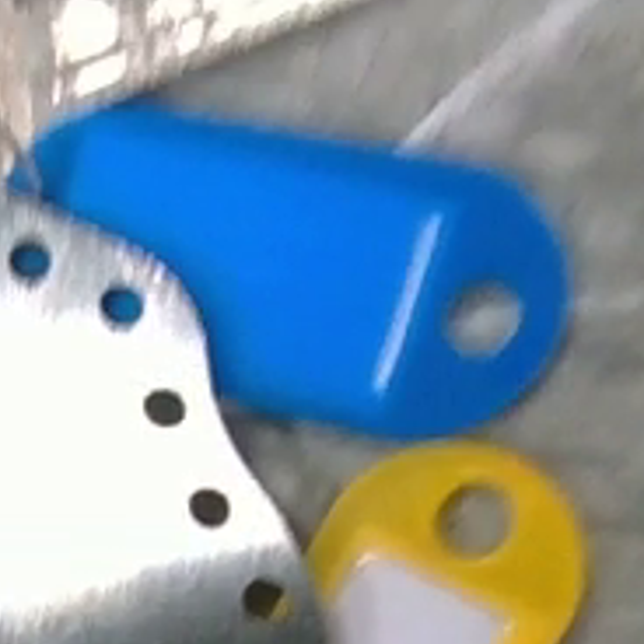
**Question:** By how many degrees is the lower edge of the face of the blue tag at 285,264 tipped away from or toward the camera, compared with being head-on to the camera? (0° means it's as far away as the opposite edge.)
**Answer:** 0 degrees.

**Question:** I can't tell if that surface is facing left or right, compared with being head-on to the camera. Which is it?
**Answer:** Left.

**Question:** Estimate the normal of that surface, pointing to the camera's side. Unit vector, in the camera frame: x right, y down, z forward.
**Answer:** [-0.20, 0.03, -0.98]

